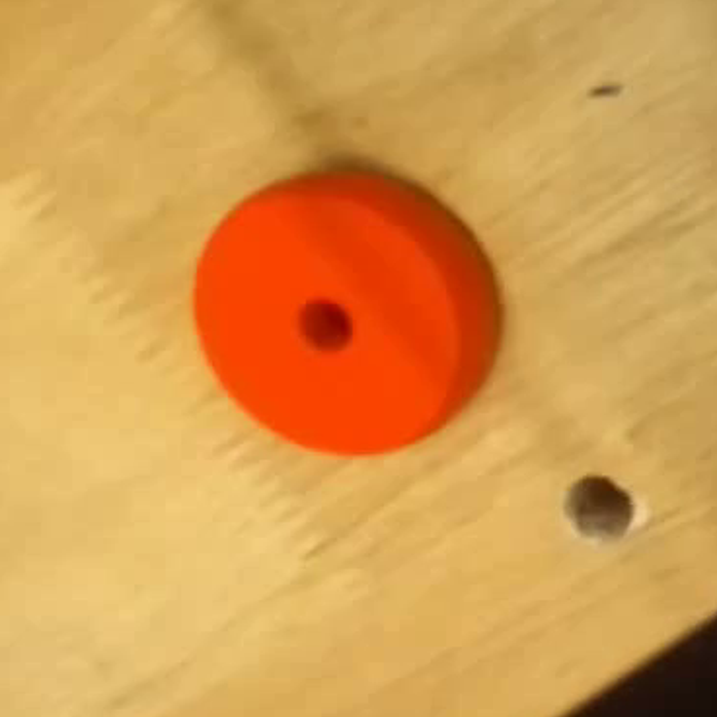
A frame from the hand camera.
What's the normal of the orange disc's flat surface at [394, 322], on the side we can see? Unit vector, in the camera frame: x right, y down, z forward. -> [-0.49, 0.31, -0.81]
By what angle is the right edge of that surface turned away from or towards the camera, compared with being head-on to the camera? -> towards by 30°
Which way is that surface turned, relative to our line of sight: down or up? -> down
